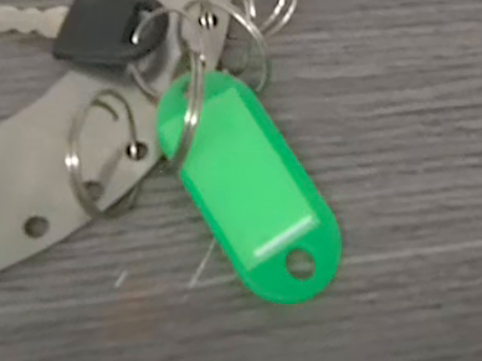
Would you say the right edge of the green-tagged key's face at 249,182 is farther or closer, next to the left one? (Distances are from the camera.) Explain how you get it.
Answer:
Normal (right, down, forward): (-0.18, -0.35, -0.92)
Result: Closer.
